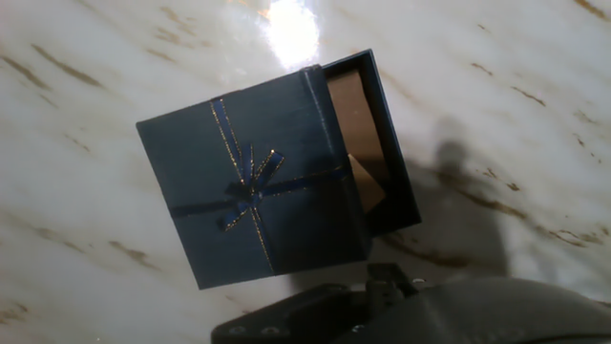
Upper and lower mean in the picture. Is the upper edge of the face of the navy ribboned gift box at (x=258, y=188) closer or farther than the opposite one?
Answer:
closer
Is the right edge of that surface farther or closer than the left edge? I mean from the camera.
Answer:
closer
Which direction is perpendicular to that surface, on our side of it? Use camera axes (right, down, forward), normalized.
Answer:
(-0.21, 0.26, -0.94)
